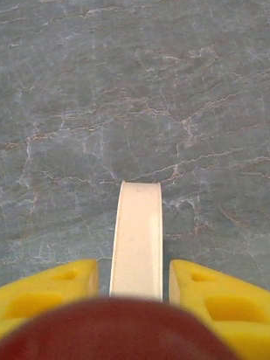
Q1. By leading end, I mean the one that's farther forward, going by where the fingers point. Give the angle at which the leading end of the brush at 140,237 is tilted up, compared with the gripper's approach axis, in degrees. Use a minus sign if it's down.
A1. 30

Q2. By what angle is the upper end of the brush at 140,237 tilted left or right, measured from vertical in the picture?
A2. 4 deg right

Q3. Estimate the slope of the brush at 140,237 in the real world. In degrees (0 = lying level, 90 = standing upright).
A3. 8 deg

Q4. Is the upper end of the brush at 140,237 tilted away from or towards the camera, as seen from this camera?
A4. away from the camera

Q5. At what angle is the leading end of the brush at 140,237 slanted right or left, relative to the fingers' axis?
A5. 5 deg right

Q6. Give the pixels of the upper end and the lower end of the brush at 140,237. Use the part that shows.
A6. 143,182 and 135,297

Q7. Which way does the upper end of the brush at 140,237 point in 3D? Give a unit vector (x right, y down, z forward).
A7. x=0.08, y=-0.87, z=0.48

